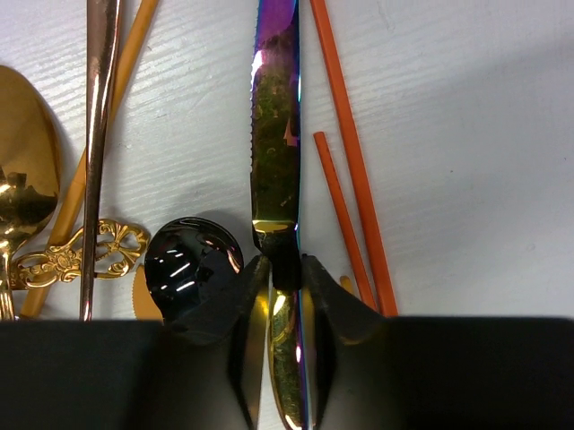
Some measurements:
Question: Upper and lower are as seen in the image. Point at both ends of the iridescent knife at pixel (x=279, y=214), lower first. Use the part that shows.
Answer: (x=289, y=429) and (x=269, y=0)

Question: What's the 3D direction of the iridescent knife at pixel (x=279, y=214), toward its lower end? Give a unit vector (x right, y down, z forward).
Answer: [0.04, 0.98, 0.18]

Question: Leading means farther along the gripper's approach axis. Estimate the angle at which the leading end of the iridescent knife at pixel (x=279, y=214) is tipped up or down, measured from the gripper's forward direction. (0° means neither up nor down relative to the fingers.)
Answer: 51 degrees up

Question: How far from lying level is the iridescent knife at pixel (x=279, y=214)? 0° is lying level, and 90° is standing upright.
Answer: 6 degrees

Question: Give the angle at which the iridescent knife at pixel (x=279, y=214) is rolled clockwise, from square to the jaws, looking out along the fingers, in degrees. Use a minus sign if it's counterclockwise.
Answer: -3

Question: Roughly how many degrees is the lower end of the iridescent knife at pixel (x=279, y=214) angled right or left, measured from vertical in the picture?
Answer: 3 degrees right

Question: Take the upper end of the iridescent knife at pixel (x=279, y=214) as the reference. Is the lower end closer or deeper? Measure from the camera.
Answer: Deeper

